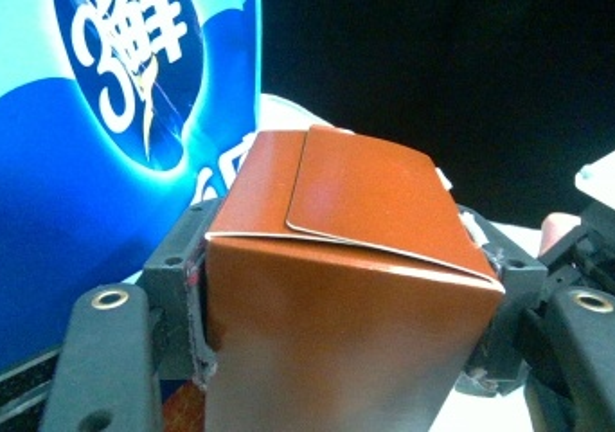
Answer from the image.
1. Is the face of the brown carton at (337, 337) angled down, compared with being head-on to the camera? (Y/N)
Y
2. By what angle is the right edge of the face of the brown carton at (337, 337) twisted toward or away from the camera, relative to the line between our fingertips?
Toward by 3°.
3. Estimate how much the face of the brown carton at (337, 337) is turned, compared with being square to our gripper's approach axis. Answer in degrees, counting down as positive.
12
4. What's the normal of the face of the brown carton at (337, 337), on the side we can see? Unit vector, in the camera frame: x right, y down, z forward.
(-0.02, 0.49, -0.87)
